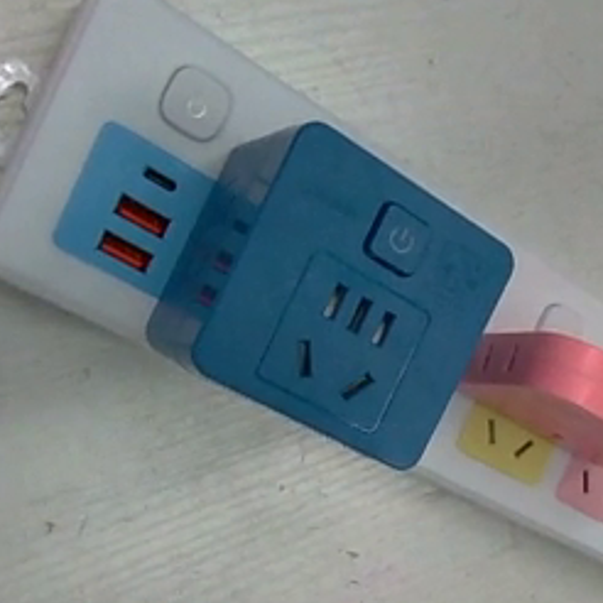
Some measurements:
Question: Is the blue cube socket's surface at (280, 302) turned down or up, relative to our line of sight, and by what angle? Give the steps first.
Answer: Normal (right, down, forward): x=0.28, y=0.04, z=-0.96
Result: Down by 3°.

